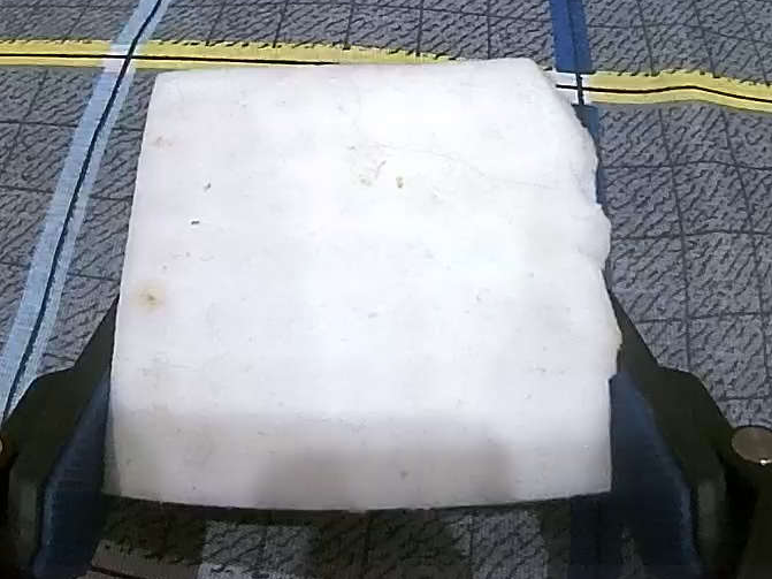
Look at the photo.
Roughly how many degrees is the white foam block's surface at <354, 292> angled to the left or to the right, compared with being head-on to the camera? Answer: 2° left
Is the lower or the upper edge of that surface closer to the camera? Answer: lower
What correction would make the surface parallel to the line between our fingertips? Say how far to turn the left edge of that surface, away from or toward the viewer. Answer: turn it 2° toward the viewer
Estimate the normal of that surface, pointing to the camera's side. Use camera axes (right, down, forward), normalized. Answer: (0.00, -0.33, -0.95)
